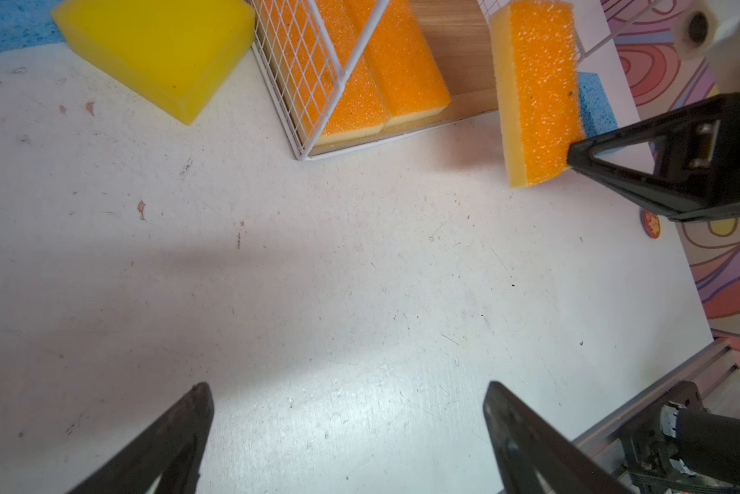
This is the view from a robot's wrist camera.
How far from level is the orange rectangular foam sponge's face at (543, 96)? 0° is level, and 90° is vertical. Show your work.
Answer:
Normal (right, down, forward): [0.36, 0.12, -0.93]
Up: [0.48, -0.20, -0.86]
Result: 20°
